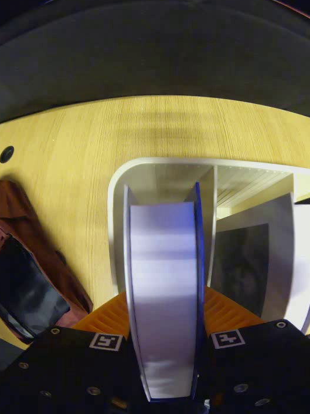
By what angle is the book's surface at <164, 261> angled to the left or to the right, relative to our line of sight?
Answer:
0 degrees
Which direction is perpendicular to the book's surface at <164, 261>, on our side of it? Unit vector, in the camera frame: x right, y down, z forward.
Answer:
(-0.05, -0.21, -0.98)
